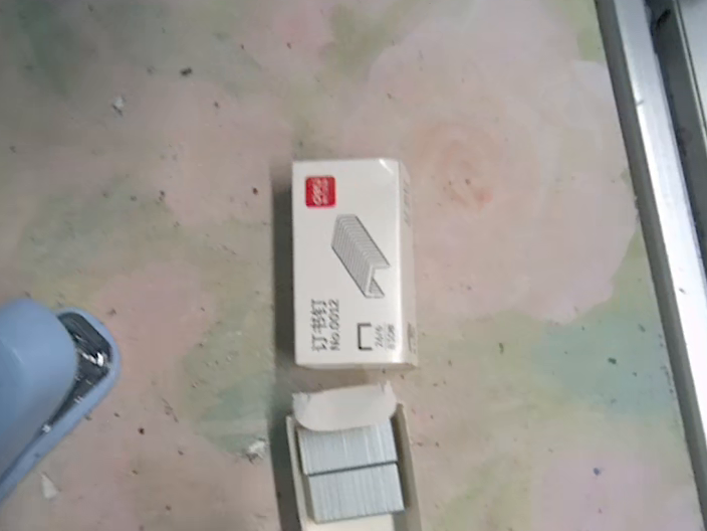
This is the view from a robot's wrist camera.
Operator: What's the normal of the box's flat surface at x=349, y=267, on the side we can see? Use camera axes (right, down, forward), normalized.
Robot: [0.07, -0.24, -0.97]
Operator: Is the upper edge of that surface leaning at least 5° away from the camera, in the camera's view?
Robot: Yep
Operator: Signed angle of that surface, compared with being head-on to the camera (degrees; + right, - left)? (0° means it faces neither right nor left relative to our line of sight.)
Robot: 4
